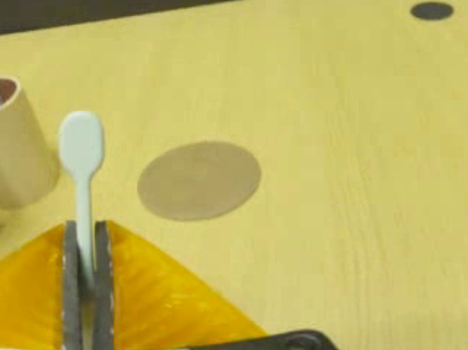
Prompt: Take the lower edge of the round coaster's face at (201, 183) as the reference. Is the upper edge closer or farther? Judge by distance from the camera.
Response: Farther

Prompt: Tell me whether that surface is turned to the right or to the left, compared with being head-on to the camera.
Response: Left

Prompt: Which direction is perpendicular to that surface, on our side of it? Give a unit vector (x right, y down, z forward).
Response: x=-0.12, y=-0.70, z=-0.70

